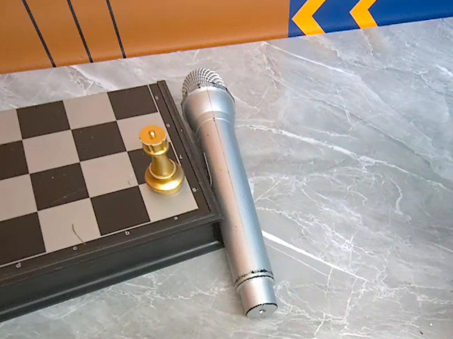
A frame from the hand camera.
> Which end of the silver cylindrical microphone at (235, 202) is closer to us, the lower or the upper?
lower
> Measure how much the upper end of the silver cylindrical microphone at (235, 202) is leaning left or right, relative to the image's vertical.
15 degrees left
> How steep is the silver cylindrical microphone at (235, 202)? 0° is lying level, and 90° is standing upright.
4 degrees
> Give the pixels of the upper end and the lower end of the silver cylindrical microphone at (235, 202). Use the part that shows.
(199, 68) and (265, 316)
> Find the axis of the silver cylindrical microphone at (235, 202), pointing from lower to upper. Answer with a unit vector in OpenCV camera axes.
(-0.19, -0.74, 0.64)
